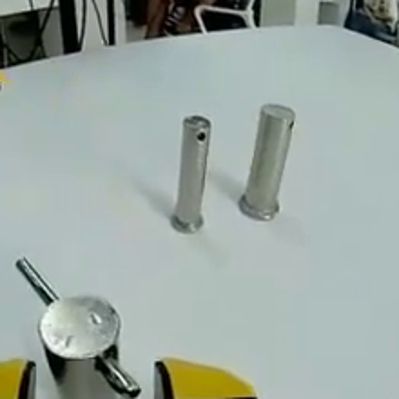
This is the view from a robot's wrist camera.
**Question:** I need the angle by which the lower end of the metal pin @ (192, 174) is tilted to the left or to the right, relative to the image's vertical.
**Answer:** Left by 6 degrees.

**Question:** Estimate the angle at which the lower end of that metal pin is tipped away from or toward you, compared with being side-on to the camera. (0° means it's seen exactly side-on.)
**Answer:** Away by 33 degrees.

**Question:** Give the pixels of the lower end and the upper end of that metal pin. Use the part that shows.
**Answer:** (185, 232) and (197, 116)

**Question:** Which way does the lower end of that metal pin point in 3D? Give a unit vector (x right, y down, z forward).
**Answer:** (-0.11, 0.80, 0.59)

